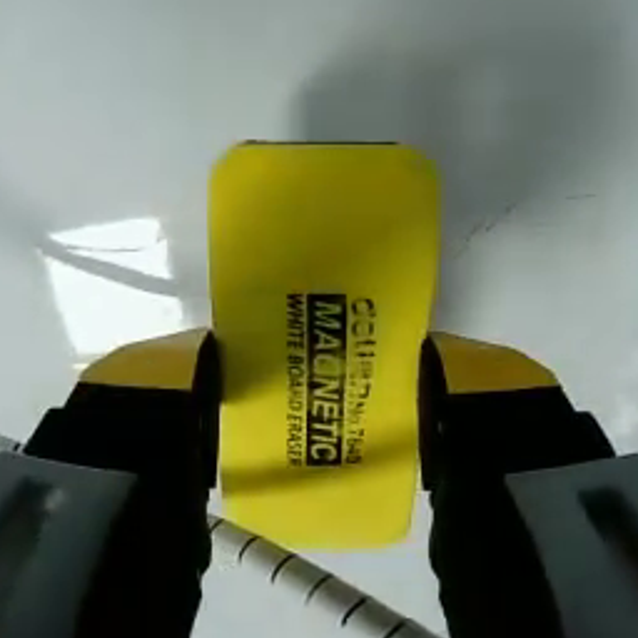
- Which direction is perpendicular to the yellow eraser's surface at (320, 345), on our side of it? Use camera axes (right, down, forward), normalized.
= [0.01, 0.31, -0.95]
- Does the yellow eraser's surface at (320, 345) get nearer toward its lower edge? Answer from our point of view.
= no
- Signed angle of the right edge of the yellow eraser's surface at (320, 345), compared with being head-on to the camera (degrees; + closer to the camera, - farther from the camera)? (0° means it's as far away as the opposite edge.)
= -1
